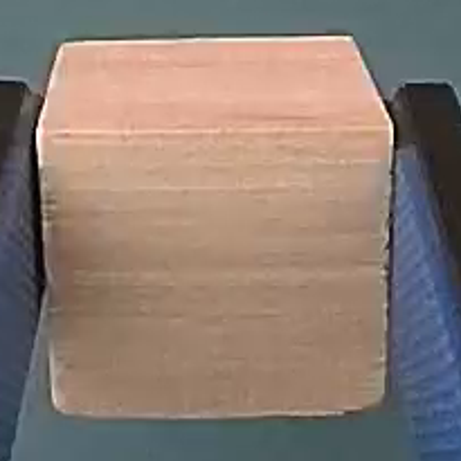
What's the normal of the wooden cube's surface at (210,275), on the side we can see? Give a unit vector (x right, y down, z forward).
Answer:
[0.02, 0.59, -0.81]
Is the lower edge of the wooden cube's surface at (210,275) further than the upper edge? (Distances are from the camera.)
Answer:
Yes.
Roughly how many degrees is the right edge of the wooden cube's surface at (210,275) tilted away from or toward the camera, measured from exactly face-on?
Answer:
Away from the camera by 1 degree.
